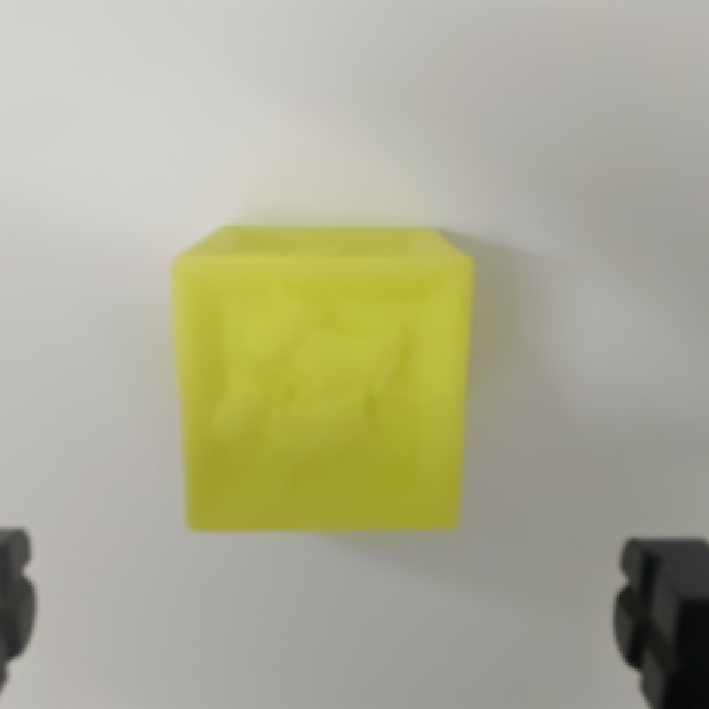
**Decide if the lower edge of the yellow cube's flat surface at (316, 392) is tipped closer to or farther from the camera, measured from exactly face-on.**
Farther

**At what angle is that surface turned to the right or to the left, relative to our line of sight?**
3° left

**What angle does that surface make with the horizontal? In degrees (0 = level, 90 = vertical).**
3°

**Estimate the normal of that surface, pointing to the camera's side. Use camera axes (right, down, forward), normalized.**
[0.01, 0.20, -0.98]

